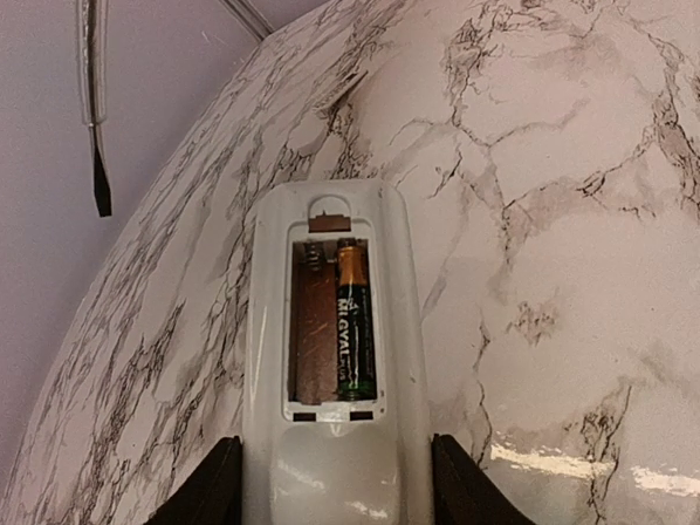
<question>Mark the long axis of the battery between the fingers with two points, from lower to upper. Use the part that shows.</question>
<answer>x=356, y=399 and x=352, y=239</answer>
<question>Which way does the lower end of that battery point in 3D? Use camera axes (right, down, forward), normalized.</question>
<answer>(0.03, 0.88, -0.48)</answer>
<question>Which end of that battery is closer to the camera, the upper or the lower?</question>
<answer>The lower end.</answer>
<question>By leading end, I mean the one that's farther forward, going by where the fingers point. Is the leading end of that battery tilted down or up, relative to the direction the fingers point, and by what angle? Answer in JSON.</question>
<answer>{"direction": "up", "degrees": 36}</answer>
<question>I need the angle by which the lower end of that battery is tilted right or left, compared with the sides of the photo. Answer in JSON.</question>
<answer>{"direction": "right", "degrees": 2}</answer>
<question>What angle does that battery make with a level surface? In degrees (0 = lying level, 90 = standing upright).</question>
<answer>9°.</answer>
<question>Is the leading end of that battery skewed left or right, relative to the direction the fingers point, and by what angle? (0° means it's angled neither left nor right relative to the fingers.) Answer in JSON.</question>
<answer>{"direction": "none", "degrees": 0}</answer>
